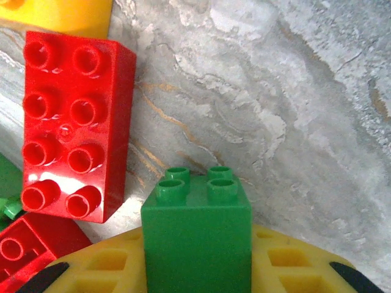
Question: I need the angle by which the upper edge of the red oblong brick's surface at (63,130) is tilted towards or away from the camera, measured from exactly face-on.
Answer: towards by 6°

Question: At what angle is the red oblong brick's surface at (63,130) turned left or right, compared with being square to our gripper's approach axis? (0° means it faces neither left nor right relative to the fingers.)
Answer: left by 4°

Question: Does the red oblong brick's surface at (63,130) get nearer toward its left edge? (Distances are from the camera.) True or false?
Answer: false

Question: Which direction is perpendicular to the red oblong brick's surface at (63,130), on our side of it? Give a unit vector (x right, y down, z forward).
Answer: x=-0.07, y=0.15, z=-0.99

